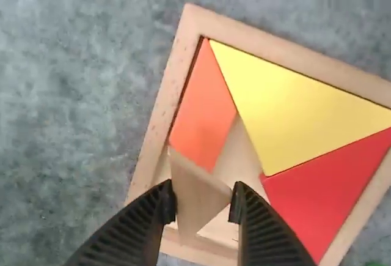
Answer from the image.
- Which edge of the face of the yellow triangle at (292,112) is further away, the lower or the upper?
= lower
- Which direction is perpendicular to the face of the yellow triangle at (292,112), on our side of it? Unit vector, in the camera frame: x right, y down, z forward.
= x=-0.09, y=0.20, z=-0.97
